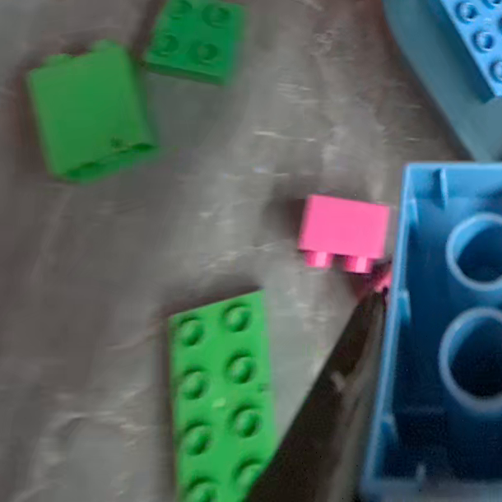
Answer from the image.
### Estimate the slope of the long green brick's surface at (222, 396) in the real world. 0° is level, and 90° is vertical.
1 degree

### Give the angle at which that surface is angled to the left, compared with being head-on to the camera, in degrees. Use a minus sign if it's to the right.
7

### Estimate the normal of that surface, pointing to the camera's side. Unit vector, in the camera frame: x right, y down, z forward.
[-0.09, 0.00, -1.00]

